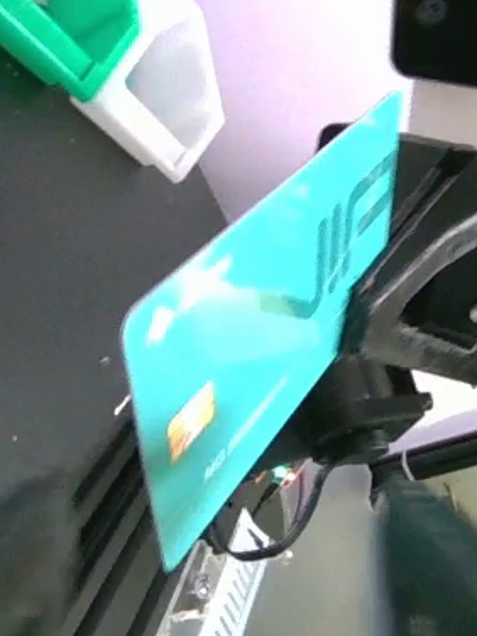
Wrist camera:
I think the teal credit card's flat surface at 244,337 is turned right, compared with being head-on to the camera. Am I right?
yep

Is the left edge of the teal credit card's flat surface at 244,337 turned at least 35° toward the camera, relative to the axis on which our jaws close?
yep

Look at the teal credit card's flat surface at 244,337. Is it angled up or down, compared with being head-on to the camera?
down

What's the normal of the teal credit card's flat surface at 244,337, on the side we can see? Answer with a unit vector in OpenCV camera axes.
(0.84, 0.33, -0.43)

